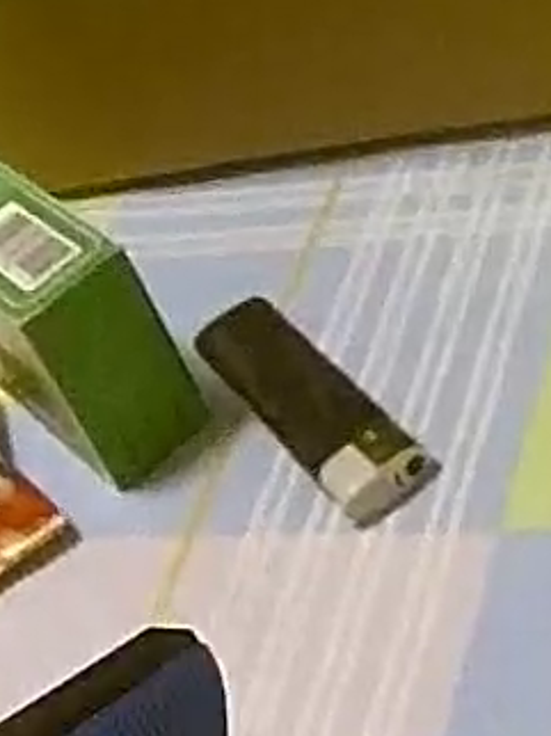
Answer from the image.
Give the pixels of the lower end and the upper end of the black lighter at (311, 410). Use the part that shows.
(405, 507) and (218, 311)
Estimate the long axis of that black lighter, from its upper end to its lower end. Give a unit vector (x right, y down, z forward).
(0.44, 0.46, -0.77)
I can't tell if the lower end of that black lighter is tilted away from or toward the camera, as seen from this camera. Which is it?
toward the camera
